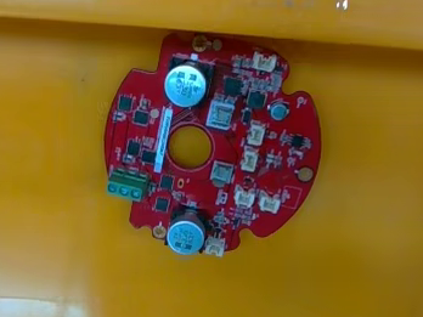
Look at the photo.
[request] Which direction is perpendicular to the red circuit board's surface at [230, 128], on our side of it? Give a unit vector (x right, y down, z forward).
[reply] x=-0.02, y=0.26, z=-0.97
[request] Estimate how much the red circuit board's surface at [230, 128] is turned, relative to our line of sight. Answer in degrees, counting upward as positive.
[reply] -11
